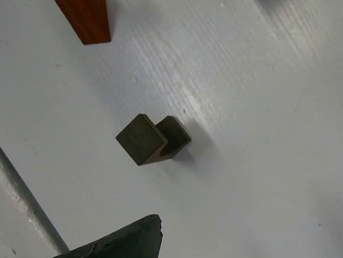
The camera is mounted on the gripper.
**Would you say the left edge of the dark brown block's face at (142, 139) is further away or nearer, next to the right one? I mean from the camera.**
Further away.

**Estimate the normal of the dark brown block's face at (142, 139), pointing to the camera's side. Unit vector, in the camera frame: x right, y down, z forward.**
[-0.38, -0.02, -0.92]

